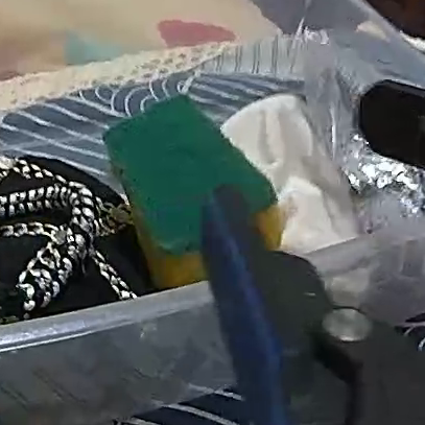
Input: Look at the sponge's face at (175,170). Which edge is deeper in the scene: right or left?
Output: Left.
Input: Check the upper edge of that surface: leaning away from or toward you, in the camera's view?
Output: Away.
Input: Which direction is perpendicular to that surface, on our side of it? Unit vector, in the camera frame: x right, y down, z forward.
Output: [-0.18, -0.64, -0.75]
